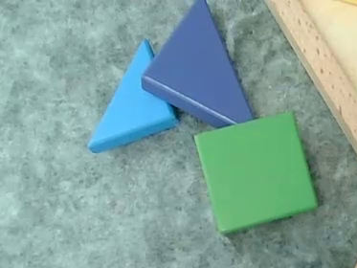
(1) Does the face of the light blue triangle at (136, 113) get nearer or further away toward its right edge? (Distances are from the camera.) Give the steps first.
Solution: Normal (right, down, forward): [-0.26, -0.44, -0.86]
Result: nearer
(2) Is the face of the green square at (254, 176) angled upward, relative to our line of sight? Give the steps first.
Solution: Normal (right, down, forward): [-0.23, -0.29, -0.93]
Result: yes
